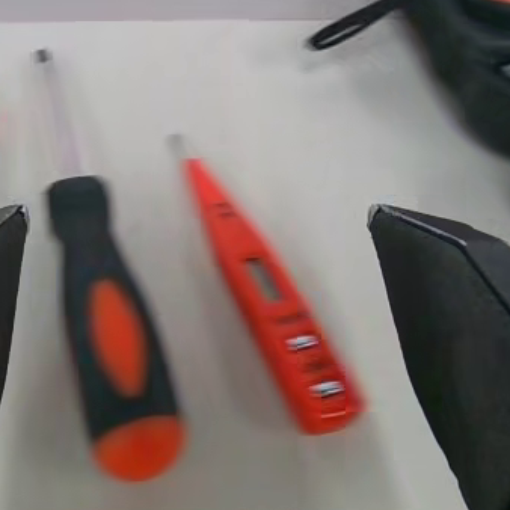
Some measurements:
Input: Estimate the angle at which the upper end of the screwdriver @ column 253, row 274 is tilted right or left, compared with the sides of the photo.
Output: 29 degrees left
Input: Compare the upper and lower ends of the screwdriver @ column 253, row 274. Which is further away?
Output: the upper end
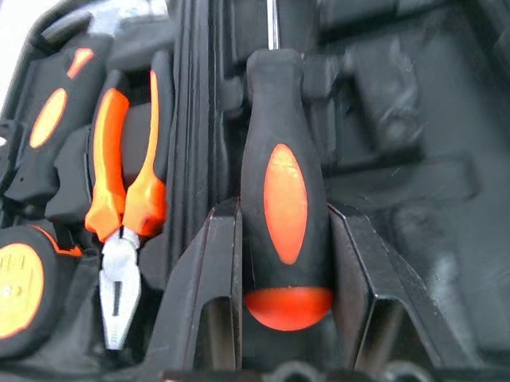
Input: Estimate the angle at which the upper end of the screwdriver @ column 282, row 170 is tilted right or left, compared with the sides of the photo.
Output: 5 degrees left
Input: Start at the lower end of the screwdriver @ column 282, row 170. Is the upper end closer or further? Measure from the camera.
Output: further
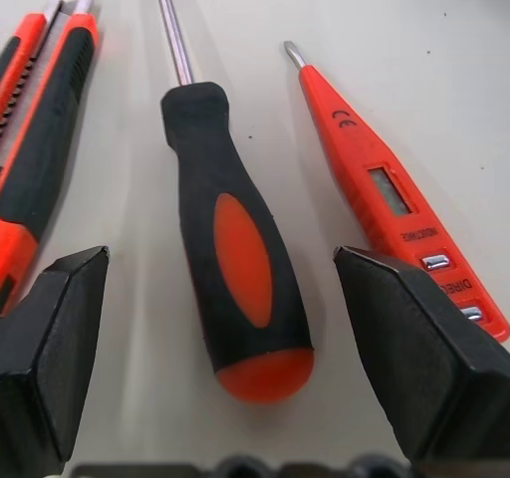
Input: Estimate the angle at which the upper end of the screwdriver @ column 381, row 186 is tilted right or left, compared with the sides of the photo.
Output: 35 degrees left
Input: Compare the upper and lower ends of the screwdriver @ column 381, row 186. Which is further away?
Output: the upper end
